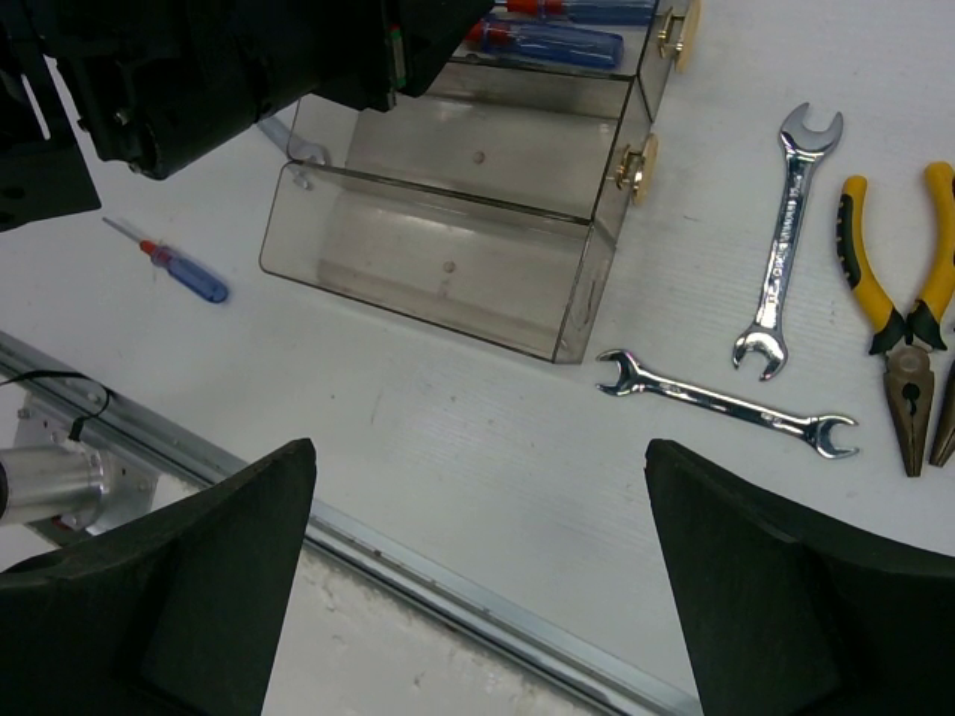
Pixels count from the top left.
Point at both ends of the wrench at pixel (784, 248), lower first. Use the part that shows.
(755, 379) and (817, 103)
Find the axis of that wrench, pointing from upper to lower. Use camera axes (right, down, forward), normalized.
[-0.20, 0.98, 0.05]
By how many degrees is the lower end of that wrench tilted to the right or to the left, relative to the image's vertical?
13° left.
